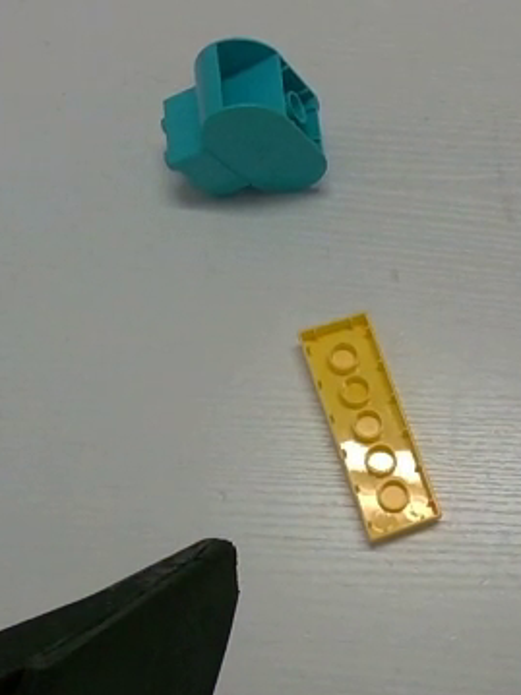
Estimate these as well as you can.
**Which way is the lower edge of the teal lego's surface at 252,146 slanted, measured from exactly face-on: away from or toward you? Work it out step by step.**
Normal (right, down, forward): x=0.10, y=0.91, z=-0.40
Result: Away from me

